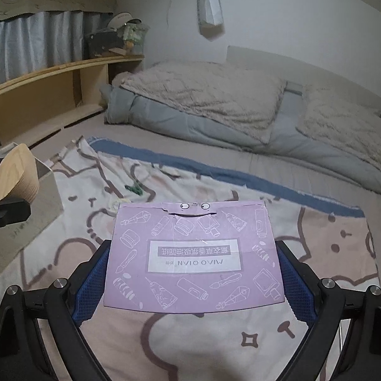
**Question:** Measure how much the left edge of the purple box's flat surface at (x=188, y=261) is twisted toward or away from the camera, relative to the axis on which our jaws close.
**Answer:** Away from the camera by 1 deg.

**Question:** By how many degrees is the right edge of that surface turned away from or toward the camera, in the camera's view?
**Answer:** Toward the camera by 2 deg.

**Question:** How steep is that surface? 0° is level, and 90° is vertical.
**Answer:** 18 deg.

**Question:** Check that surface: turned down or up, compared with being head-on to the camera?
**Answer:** Up.

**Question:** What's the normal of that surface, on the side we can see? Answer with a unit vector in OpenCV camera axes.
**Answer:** [-0.03, -0.59, -0.81]

